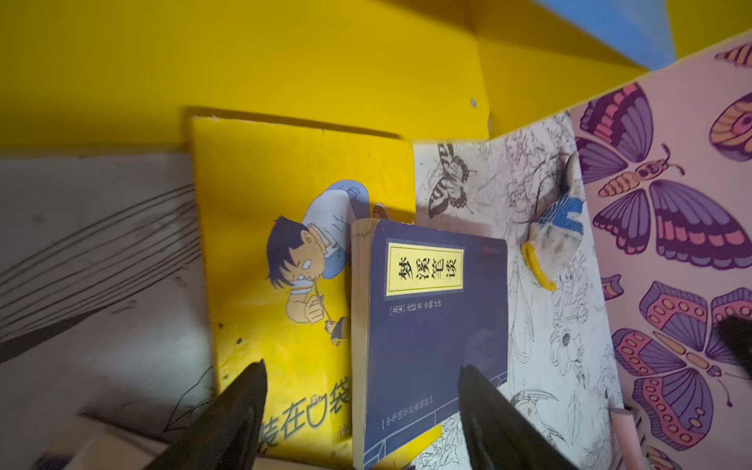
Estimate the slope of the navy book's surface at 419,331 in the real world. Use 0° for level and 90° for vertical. 8 deg
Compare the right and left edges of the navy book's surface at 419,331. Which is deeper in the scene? the right edge
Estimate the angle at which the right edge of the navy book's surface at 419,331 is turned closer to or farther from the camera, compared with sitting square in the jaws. farther from the camera by 39 deg
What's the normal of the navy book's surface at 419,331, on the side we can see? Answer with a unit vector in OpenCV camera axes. [0.68, -0.06, -0.73]
